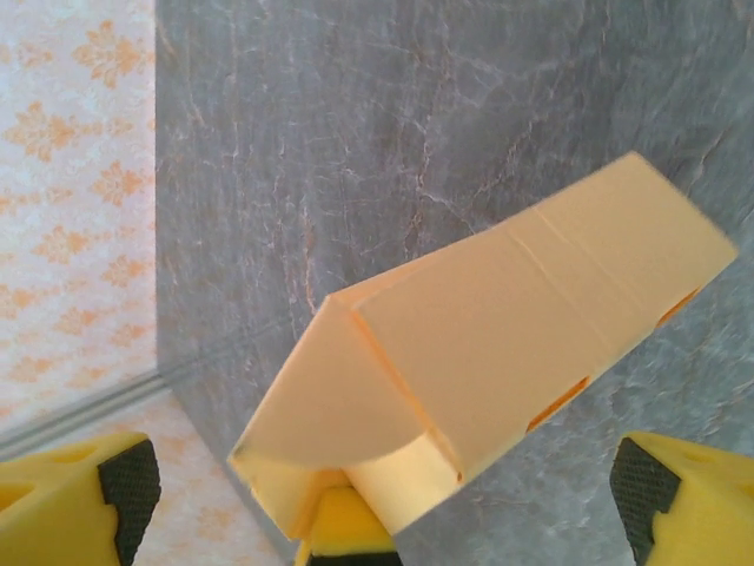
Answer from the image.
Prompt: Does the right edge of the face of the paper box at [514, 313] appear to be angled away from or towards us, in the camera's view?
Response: Away.

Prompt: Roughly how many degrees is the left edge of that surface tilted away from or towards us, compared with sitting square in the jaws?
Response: Towards by 14 deg.

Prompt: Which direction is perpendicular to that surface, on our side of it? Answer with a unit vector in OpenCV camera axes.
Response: (0.23, -0.42, -0.88)

